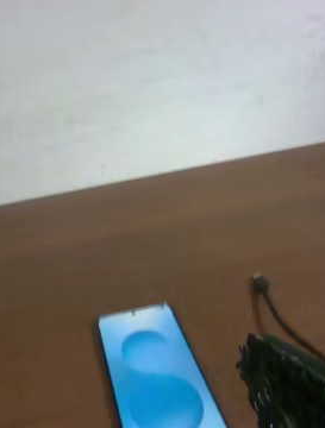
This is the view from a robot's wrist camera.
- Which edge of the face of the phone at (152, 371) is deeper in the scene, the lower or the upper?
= Upper
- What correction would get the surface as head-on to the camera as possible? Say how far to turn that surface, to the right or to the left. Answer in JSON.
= {"turn": "right", "degrees": 2}
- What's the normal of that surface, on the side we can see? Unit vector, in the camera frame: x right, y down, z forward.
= [-0.05, -0.85, -0.53]
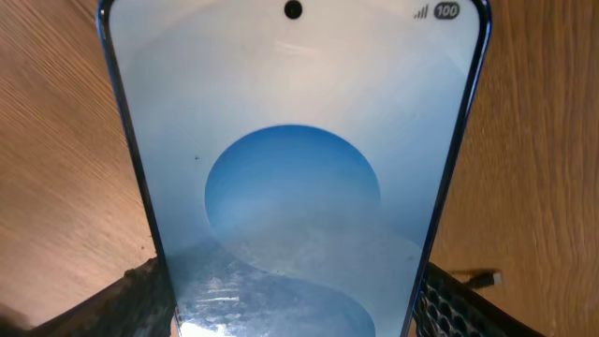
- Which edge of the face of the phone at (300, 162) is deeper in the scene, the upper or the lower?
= Lower
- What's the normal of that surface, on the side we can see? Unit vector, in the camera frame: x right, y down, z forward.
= [-0.03, 0.44, -0.90]
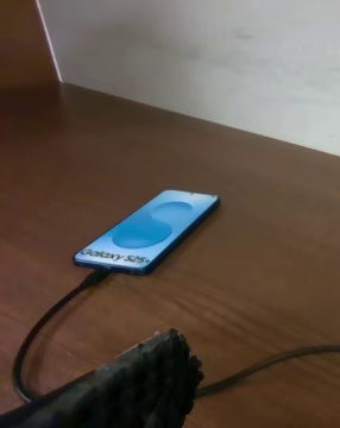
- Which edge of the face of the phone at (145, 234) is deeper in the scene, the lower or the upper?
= Upper
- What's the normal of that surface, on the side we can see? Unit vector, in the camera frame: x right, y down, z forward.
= [-0.14, -0.87, -0.48]
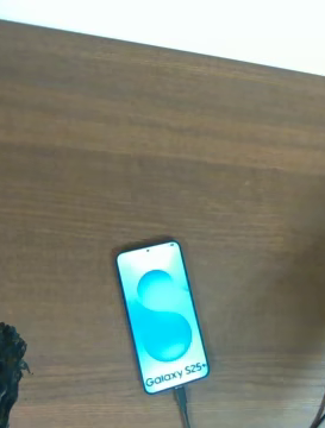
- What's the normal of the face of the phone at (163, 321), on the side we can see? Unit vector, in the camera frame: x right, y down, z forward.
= [0.12, -0.16, -0.98]
